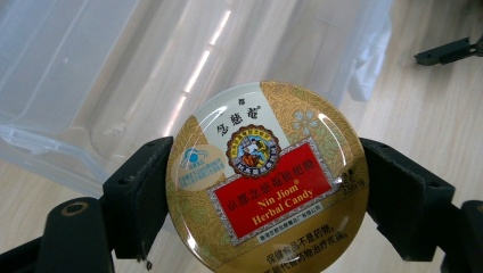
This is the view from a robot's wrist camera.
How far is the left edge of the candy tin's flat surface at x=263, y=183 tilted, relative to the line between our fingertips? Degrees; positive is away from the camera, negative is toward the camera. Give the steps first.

Normal (right, down, forward): [0.03, -0.08, -1.00]
Line between the fingertips: [1.00, 0.00, 0.00]
Result: -1

